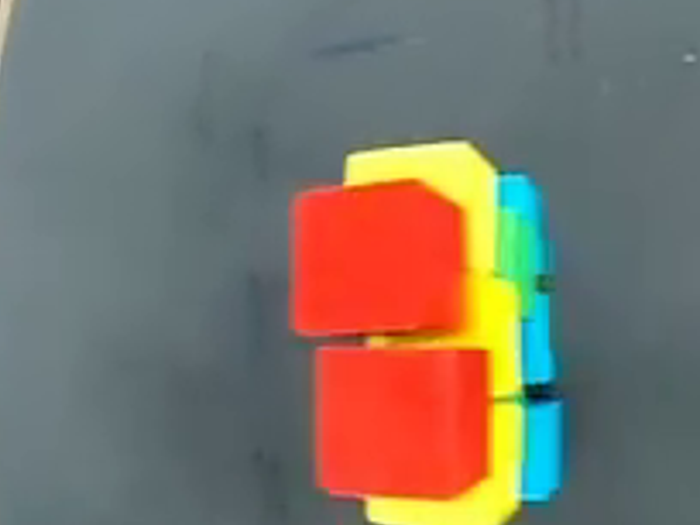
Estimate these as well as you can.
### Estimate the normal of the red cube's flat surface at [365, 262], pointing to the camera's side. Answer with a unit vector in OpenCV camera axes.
x=-0.41, y=-0.13, z=-0.90

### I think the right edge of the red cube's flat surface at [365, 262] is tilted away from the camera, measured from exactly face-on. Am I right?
No

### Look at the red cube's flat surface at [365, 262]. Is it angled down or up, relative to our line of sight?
Up

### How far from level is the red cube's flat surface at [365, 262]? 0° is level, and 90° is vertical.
2°

